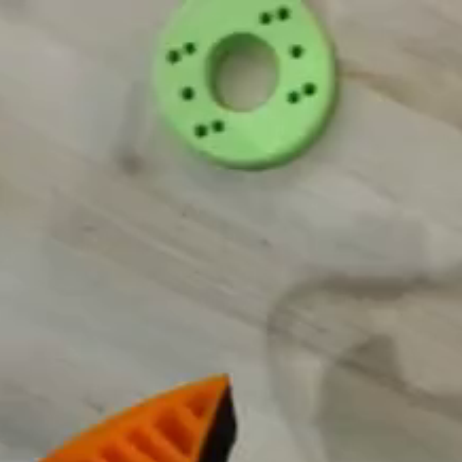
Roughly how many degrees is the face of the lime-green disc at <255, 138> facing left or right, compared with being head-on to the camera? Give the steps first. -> Normal (right, down, forward): [-0.23, -0.06, -0.97]
Result: 11 degrees left
